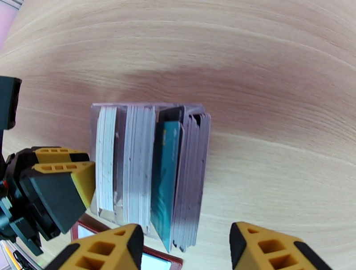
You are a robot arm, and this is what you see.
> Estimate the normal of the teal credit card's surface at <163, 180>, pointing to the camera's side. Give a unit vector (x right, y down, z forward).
[-0.88, -0.07, -0.47]
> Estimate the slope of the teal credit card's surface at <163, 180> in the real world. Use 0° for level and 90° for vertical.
51 degrees
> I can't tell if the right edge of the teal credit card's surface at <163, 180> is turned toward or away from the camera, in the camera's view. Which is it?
toward the camera
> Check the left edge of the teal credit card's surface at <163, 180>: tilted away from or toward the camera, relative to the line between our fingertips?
away from the camera
